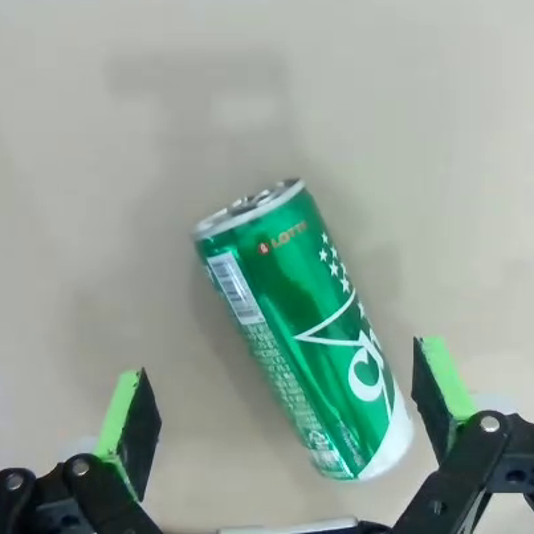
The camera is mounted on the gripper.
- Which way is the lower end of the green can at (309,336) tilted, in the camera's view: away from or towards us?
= Away
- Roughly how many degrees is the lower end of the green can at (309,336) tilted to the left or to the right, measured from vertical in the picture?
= Right by 28 degrees
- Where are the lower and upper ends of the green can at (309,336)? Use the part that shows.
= (381,473) and (238,199)
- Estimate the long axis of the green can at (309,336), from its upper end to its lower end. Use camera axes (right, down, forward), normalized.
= [0.45, 0.86, 0.23]
